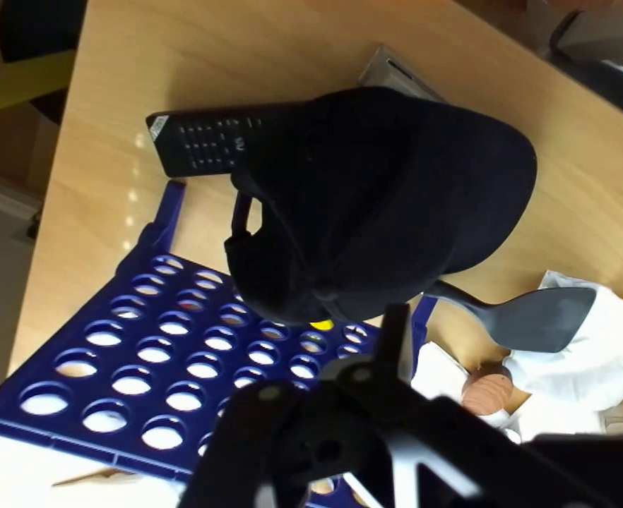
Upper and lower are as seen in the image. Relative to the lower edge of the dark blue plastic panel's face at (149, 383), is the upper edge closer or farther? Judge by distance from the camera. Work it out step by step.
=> Normal (right, down, forward): (0.40, -0.78, -0.48)
Result: farther
